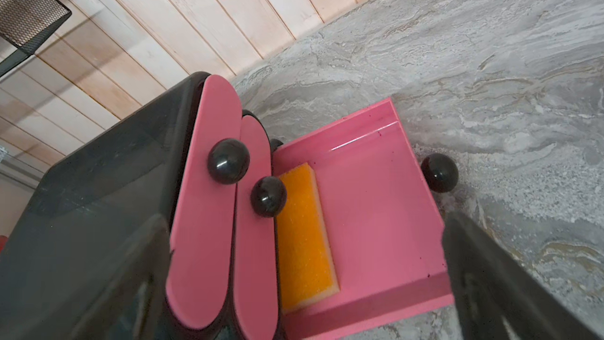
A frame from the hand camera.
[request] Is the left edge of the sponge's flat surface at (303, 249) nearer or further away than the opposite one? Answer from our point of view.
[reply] further away
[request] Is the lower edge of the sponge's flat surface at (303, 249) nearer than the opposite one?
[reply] yes
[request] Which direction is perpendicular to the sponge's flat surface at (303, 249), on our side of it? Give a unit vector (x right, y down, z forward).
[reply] x=-0.50, y=-0.44, z=-0.75
